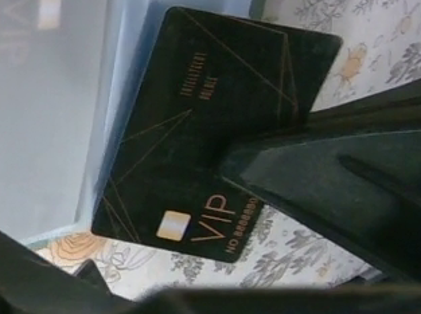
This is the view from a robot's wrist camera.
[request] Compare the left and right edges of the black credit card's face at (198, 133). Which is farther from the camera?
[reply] right
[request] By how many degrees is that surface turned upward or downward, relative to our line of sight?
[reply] 20° down
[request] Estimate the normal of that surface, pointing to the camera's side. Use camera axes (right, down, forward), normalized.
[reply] x=0.30, y=0.36, z=-0.88
